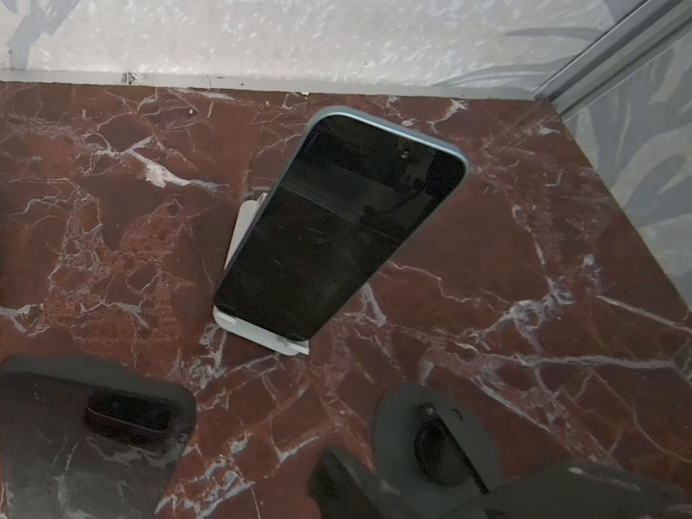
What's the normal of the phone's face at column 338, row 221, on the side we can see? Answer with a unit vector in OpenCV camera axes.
(0.07, 0.66, -0.75)
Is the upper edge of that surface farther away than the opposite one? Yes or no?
no
